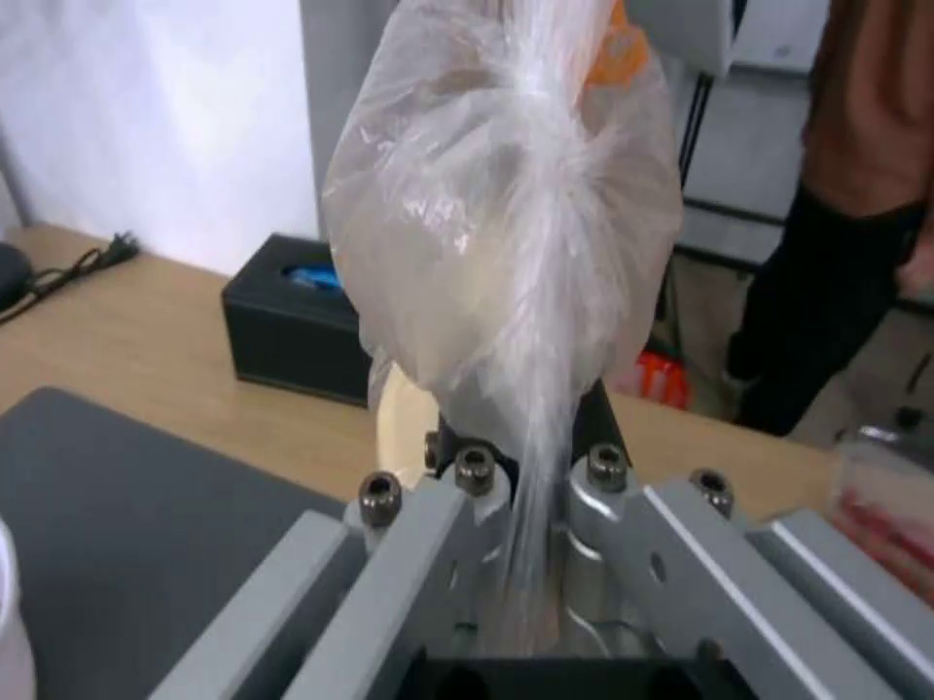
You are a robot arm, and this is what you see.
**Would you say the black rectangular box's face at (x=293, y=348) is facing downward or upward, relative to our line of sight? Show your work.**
Normal (right, down, forward): x=-0.17, y=0.61, z=-0.78
Result: Down.

